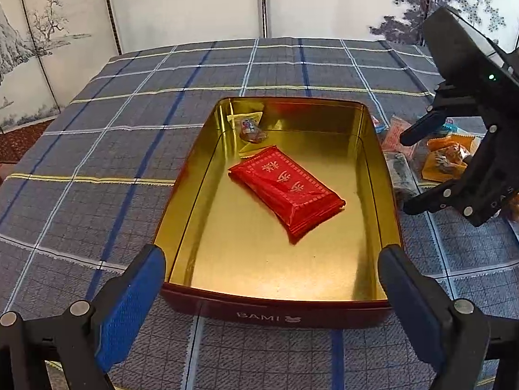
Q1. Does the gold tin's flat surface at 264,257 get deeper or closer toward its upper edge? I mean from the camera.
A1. Deeper.

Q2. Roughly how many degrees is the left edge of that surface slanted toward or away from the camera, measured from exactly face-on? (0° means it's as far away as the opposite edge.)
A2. Away from the camera by 3°.

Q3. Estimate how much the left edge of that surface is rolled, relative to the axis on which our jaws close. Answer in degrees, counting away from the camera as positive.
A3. 2

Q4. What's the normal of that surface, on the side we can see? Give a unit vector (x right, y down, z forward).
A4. (-0.05, -0.66, -0.75)

